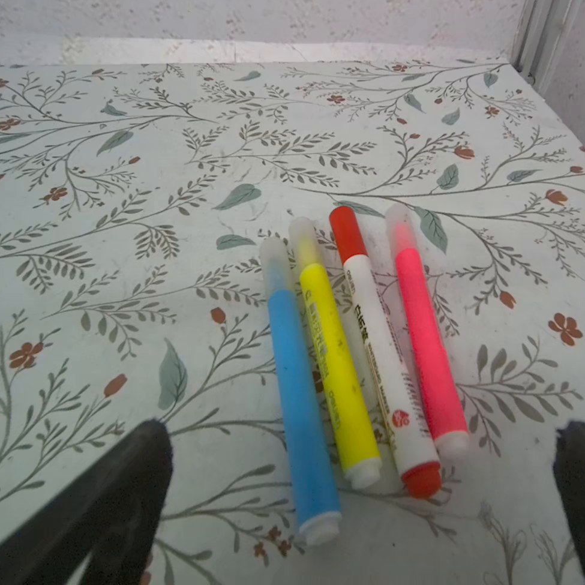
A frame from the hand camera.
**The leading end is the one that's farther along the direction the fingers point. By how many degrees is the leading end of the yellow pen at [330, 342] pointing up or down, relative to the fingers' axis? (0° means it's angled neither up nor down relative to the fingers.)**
17° up

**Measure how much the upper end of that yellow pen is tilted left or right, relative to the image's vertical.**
14° left

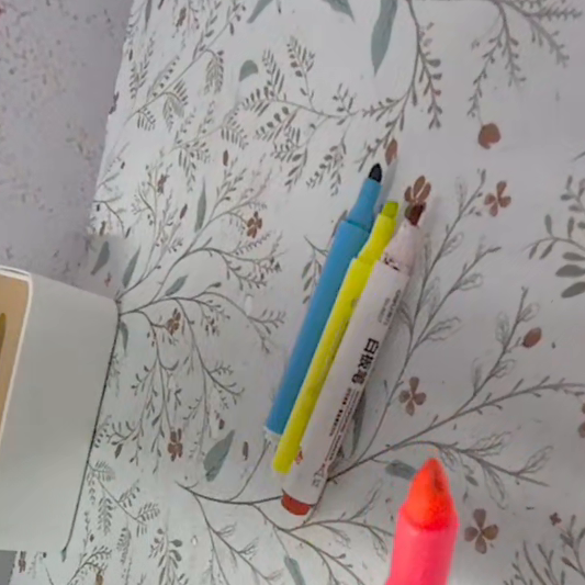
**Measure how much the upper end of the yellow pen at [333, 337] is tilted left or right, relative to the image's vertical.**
23° right

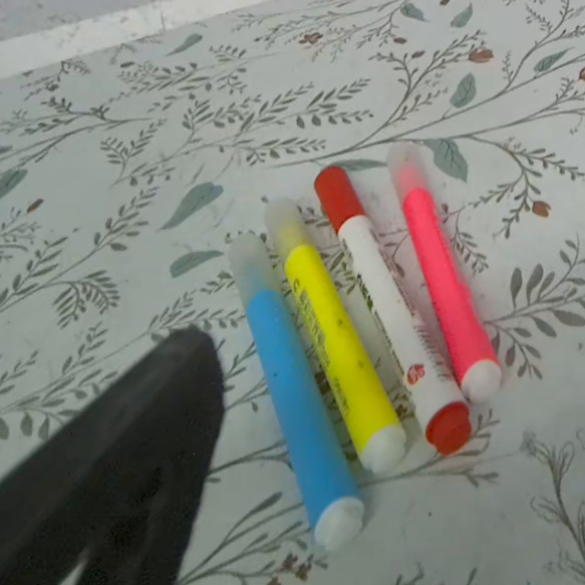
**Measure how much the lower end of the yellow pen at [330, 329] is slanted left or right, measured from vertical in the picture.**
24° right

